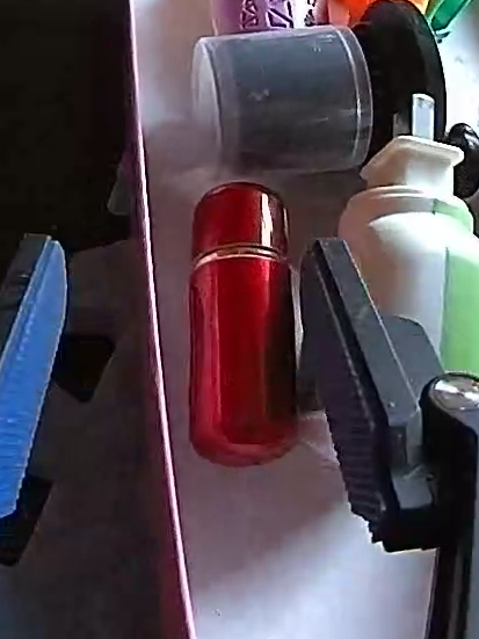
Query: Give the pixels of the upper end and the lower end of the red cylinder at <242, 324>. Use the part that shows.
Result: <236, 182> and <247, 465>
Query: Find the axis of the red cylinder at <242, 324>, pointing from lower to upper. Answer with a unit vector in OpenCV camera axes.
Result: [-0.04, -0.91, 0.40]
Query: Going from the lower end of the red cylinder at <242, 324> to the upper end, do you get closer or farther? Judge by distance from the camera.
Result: Farther.
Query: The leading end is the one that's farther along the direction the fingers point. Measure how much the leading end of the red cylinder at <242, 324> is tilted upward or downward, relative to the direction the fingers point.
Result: Upward by 31°.
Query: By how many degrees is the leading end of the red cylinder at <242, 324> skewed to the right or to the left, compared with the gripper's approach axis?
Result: To the right by 1°.
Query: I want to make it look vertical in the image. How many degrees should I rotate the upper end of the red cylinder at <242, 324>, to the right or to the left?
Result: Turn it to the right by 2°.
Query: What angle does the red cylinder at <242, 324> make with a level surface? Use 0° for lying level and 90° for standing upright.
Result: 1°.
